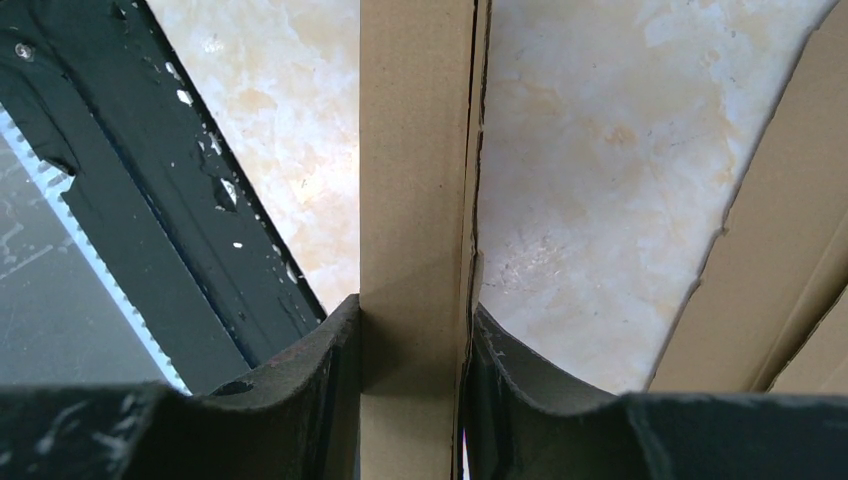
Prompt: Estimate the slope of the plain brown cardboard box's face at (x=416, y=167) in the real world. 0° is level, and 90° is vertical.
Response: 6°

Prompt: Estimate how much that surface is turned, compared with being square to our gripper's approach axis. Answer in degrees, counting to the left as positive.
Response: 16

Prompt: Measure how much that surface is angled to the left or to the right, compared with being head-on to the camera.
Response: to the left by 13°

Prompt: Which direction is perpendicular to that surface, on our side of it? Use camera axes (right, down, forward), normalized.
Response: (-0.21, 0.21, -0.96)

